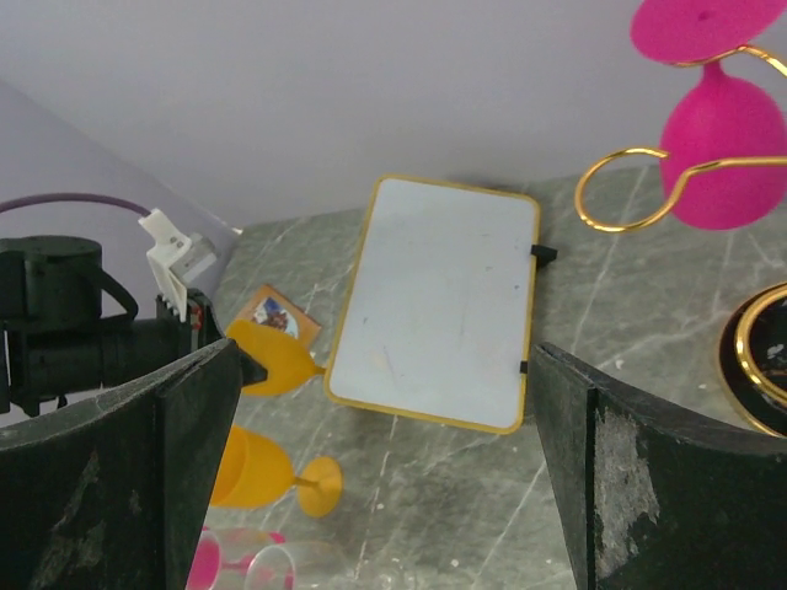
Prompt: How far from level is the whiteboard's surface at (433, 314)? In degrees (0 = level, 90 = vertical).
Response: 33°

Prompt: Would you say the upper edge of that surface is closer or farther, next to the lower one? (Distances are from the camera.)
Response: farther

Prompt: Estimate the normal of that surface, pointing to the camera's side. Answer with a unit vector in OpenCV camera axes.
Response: x=0.00, y=-0.41, z=-0.91

